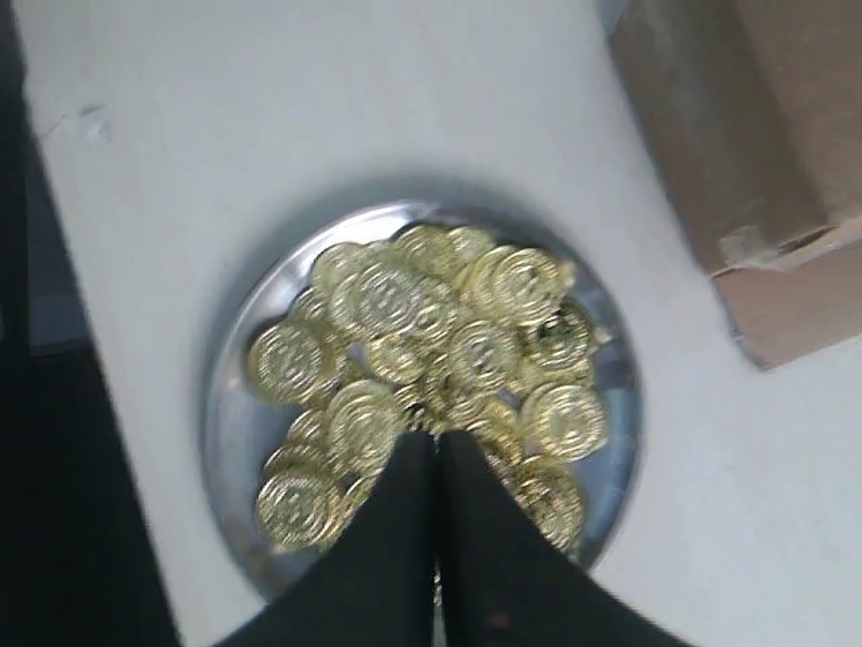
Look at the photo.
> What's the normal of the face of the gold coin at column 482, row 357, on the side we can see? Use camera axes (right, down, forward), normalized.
[0.00, -0.04, -1.00]
